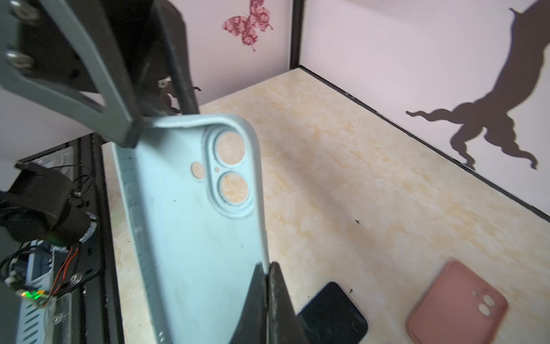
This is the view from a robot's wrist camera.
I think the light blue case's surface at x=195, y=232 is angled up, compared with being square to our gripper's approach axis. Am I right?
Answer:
yes
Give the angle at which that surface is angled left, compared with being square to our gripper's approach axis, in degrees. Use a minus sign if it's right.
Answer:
15
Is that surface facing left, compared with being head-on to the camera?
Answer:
yes
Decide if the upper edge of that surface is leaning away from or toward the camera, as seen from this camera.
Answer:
toward the camera
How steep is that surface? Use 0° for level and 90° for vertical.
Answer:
56°
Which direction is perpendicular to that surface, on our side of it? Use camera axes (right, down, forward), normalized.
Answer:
x=-0.22, y=0.28, z=-0.93
